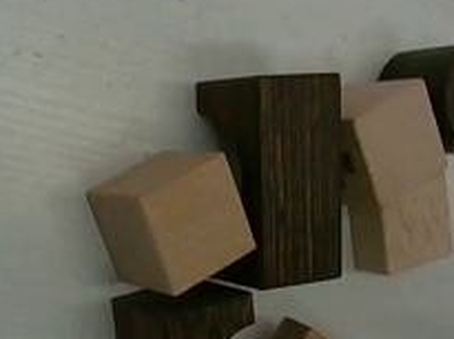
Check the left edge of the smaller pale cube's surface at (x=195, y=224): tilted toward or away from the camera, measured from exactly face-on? Toward the camera
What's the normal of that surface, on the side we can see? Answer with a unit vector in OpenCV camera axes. [0.57, 0.02, -0.82]
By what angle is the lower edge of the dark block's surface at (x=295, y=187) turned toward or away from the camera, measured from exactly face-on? 3 degrees away from the camera
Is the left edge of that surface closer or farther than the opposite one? Closer
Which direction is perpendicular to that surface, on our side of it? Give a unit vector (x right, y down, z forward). [0.58, 0.02, -0.81]
